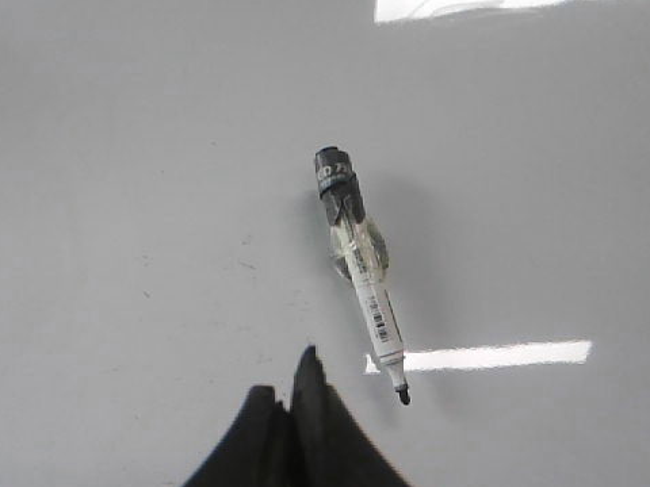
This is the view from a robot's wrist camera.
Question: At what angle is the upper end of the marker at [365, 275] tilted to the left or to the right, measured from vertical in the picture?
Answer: 18 degrees to the left

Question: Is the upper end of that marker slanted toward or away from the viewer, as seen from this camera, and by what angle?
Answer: 5 degrees away from the viewer

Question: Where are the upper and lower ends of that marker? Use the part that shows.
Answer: [325, 148] and [407, 404]

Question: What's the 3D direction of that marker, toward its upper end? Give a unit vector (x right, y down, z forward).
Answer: x=-0.30, y=-0.94, z=0.14

